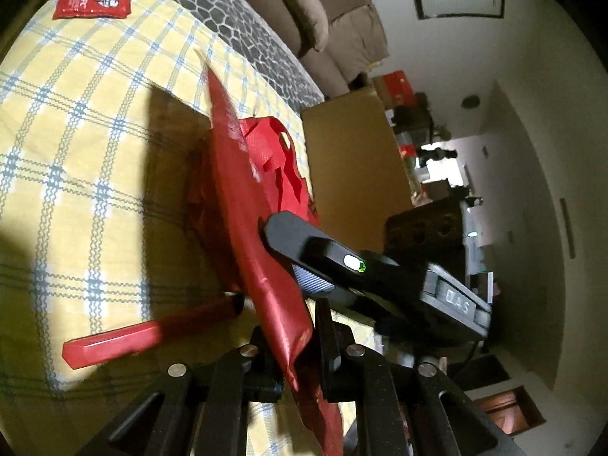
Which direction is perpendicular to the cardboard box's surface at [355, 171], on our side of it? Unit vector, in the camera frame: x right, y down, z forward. (-0.48, -0.19, -0.85)
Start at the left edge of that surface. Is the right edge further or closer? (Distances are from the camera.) closer
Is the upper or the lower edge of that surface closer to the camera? lower
